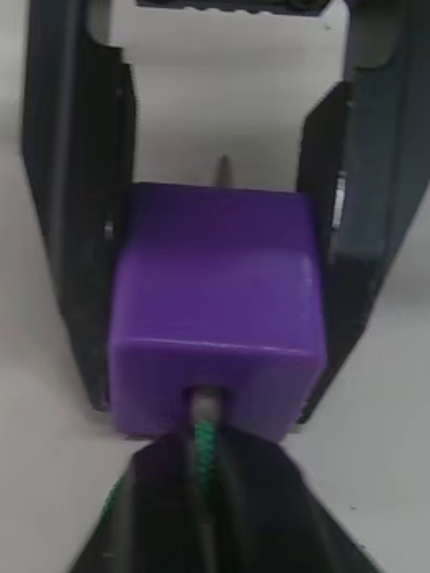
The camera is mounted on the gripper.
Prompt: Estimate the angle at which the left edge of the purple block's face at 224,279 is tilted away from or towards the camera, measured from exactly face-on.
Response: Towards the camera by 7 degrees

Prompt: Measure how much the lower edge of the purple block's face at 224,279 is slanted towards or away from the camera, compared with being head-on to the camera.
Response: Towards the camera by 37 degrees

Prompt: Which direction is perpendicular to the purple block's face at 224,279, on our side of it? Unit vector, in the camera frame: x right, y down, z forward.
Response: [0.09, -0.59, -0.81]

